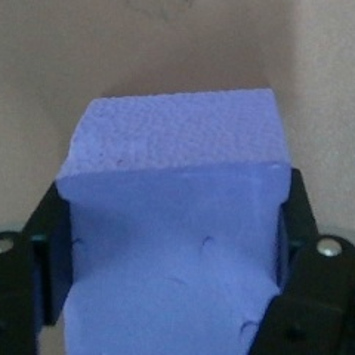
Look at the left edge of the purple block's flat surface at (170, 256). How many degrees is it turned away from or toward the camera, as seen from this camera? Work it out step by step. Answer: Normal (right, down, forward): [-0.05, 0.39, -0.92]
Result: 4 deg away.
